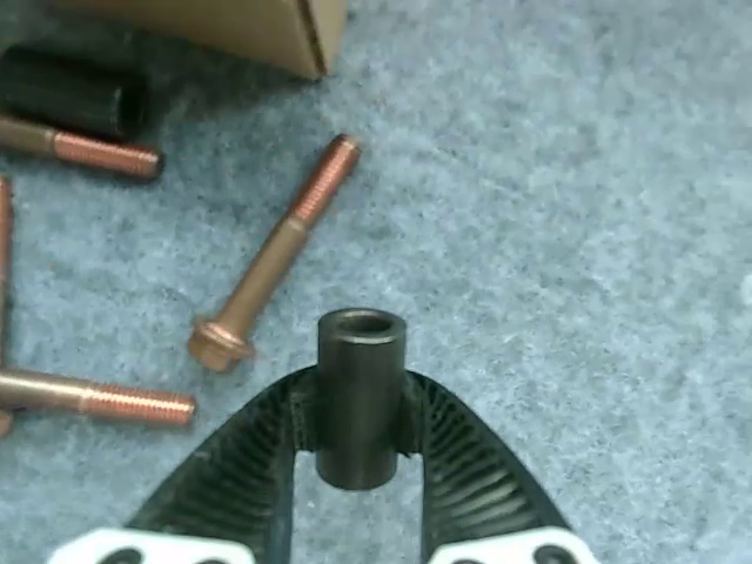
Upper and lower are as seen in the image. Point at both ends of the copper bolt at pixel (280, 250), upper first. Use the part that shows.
(352, 138) and (205, 366)
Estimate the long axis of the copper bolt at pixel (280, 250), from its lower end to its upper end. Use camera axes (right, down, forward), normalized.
x=0.53, y=-0.85, z=0.06
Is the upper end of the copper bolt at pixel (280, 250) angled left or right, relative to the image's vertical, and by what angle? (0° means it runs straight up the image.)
right by 33°
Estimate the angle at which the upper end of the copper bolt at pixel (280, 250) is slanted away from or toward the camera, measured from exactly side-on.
away by 1°
